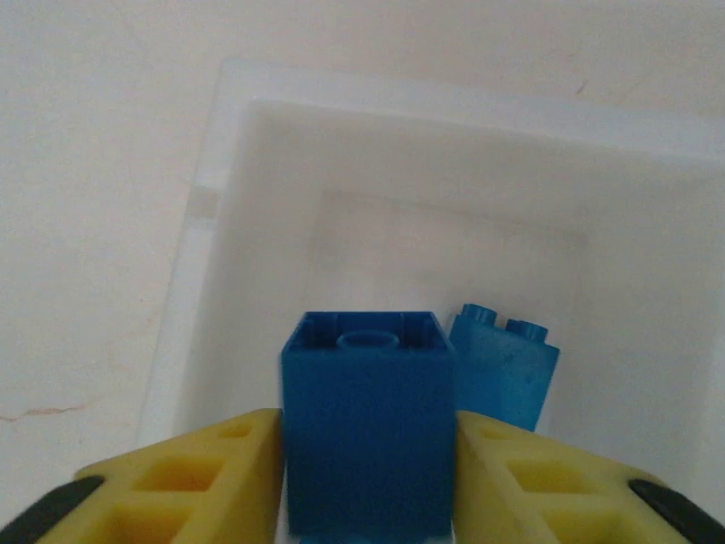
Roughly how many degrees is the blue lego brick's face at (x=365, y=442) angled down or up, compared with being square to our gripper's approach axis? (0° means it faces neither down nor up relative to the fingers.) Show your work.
Normal (right, down, forward): (-0.01, 0.05, -1.00)
Fingers: (0.01, -0.45, 0.89)
Result: 24 degrees up
